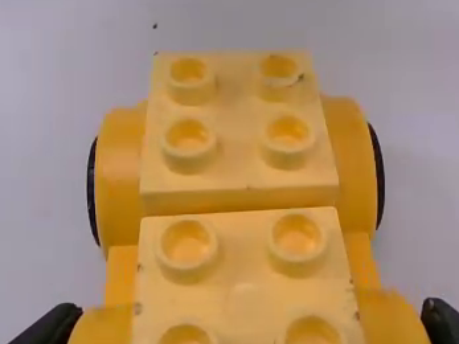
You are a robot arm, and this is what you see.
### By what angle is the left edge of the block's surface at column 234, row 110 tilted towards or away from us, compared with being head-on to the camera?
away by 1°

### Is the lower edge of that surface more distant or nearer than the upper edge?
nearer

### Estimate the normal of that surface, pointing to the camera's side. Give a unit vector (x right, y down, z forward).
x=-0.03, y=-0.54, z=-0.84

